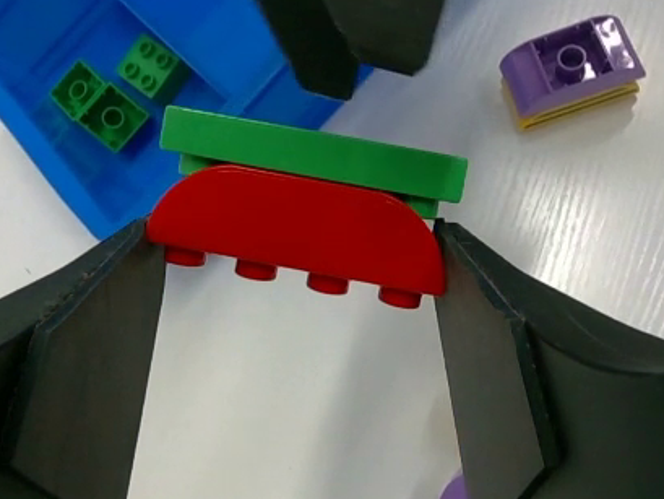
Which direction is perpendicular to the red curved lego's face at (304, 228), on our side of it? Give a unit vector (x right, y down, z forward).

x=-0.05, y=0.26, z=-0.96

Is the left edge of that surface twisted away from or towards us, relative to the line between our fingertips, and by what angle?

away by 3°

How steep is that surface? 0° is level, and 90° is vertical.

28°

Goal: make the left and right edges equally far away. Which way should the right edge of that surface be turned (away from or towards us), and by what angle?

turn it away from us by 5°

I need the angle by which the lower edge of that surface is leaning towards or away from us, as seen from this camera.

away by 13°

